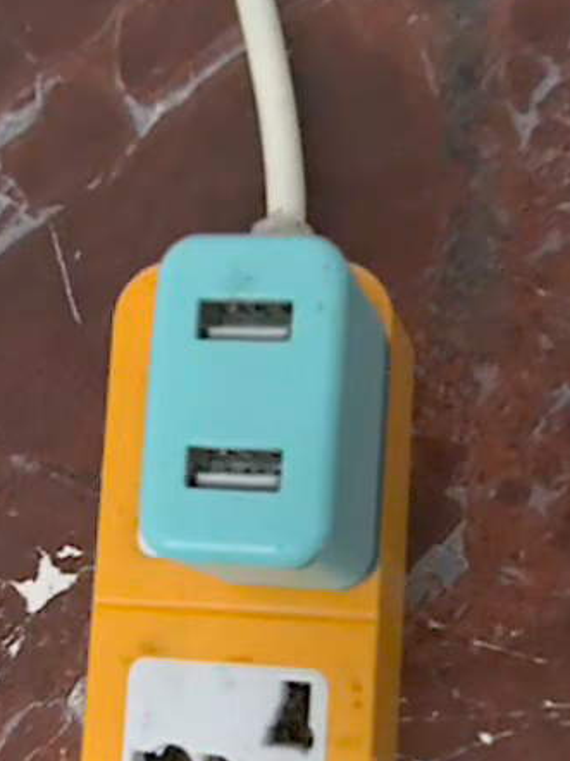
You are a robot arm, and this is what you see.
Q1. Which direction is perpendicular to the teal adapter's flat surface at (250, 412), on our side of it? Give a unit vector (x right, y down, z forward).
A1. [-0.19, -0.21, -0.96]

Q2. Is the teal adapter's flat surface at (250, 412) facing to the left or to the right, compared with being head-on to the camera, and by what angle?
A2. 13 degrees left

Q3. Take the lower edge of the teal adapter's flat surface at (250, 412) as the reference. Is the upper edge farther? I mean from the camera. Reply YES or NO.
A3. YES

